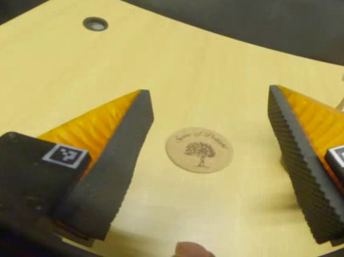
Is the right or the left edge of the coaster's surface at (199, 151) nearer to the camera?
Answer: left
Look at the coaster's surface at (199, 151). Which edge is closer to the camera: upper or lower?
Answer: lower
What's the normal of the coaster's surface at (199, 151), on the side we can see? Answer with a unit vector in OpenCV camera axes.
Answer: x=0.24, y=-0.50, z=-0.83
